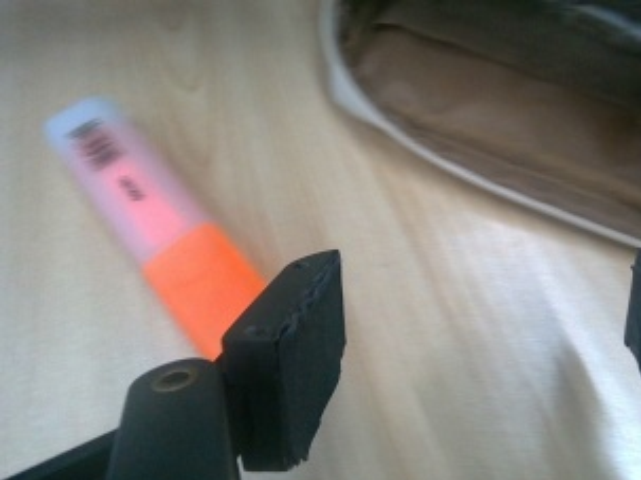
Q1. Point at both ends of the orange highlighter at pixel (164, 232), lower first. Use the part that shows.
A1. (243, 339) and (70, 104)

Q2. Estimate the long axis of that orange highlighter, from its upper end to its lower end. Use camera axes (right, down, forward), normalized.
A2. [0.56, 0.61, -0.56]

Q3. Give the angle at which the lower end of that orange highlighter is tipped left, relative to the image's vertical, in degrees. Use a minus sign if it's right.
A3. -36

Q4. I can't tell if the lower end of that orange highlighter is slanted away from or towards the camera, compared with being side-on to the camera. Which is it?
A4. towards

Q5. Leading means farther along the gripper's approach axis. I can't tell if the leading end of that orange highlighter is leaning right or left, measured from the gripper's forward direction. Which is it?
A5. left

